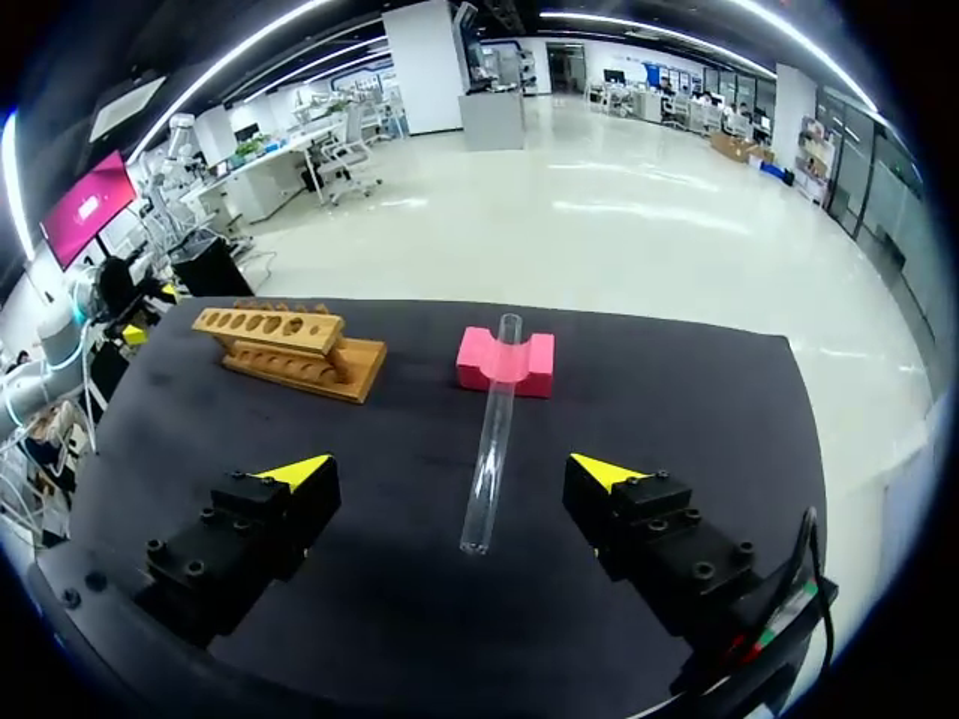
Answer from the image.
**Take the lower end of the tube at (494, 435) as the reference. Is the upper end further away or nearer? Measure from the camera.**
Further away

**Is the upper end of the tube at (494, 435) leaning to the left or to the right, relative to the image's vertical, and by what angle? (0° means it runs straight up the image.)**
To the right by 8°

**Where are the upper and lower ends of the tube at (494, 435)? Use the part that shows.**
(509, 313) and (474, 554)

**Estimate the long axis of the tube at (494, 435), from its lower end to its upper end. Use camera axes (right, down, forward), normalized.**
[0.14, -0.88, 0.44]

